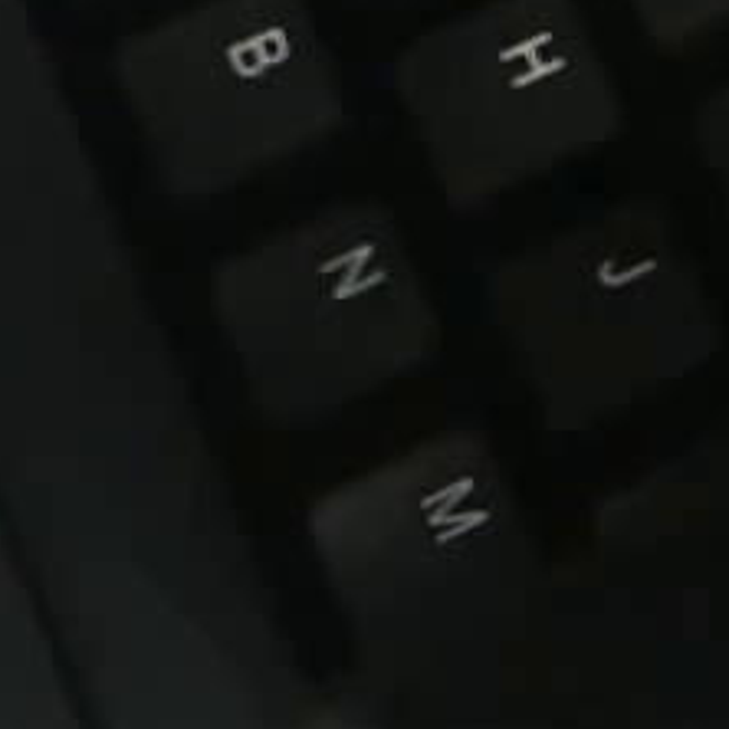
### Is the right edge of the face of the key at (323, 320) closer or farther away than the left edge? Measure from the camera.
closer

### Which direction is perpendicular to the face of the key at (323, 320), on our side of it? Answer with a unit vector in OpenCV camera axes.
[-0.31, 0.12, -0.94]

